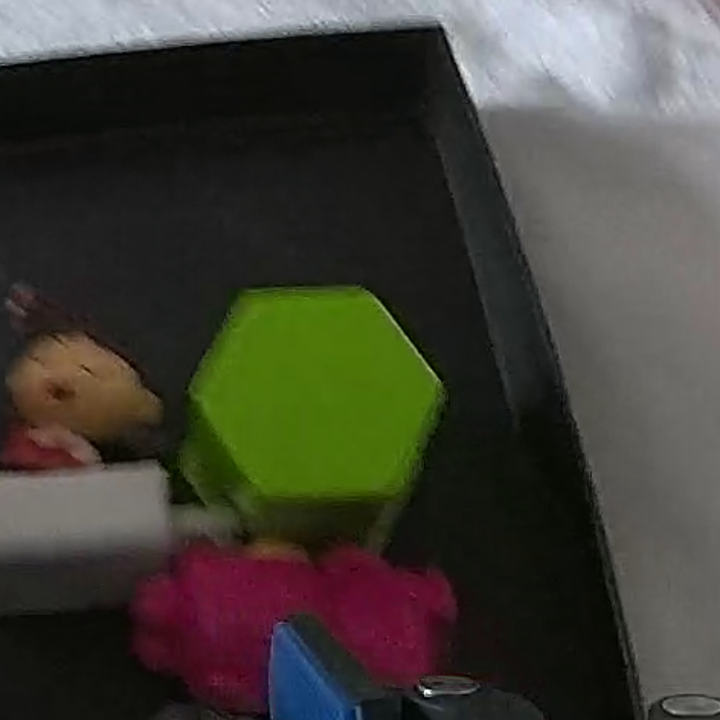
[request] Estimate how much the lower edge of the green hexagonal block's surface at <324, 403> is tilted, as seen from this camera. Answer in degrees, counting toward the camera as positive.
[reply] 24
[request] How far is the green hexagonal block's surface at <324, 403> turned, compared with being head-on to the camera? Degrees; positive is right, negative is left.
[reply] 6
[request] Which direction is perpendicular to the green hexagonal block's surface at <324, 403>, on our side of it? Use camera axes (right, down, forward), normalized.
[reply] x=0.12, y=-0.44, z=-0.89
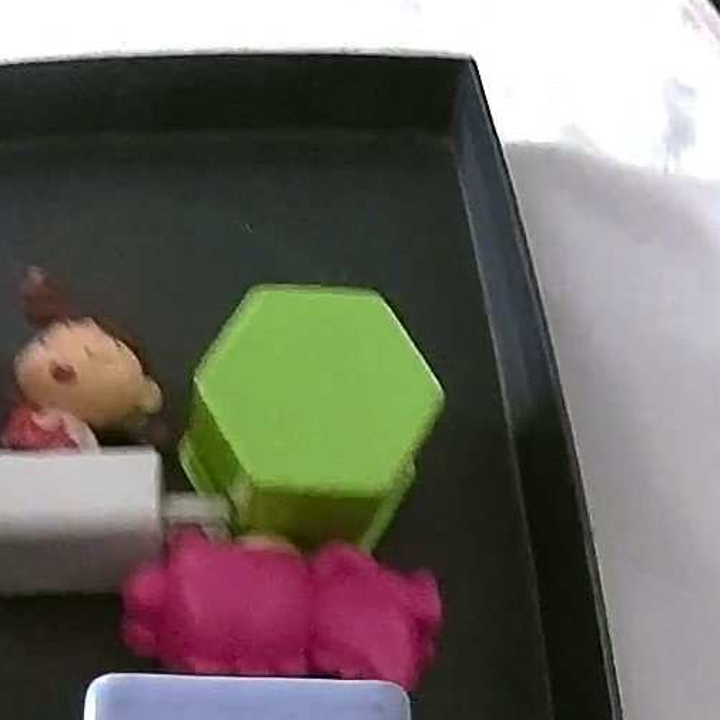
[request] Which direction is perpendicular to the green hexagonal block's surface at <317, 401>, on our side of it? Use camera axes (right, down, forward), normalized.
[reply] x=0.16, y=-0.46, z=-0.87
